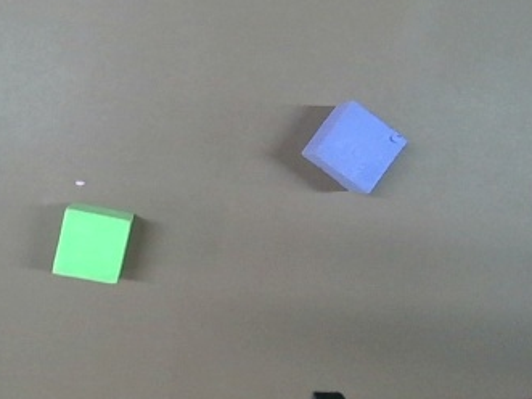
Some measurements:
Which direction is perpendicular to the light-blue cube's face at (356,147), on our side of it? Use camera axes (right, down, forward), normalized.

[0.05, 0.06, -1.00]

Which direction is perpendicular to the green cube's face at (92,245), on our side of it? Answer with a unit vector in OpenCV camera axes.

[0.16, 0.08, -0.98]

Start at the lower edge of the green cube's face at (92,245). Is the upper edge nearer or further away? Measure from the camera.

nearer

